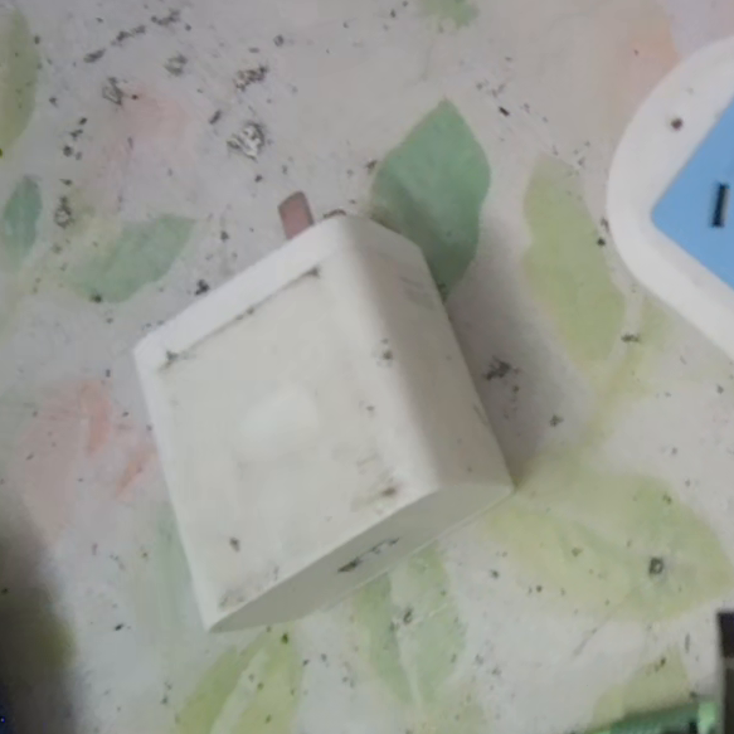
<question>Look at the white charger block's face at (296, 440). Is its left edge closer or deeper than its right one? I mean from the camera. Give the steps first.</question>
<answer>Normal (right, down, forward): x=-0.58, y=-0.15, z=-0.80
Result: deeper</answer>
